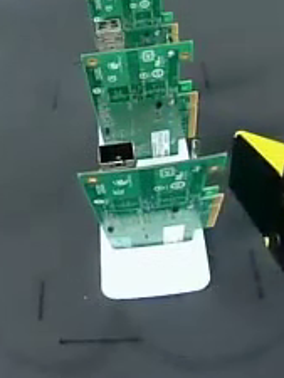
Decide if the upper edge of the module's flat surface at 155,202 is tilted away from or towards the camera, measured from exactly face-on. towards
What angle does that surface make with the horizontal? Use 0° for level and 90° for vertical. 90°
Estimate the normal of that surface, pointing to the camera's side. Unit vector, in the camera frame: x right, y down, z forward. x=0.09, y=0.90, z=-0.43
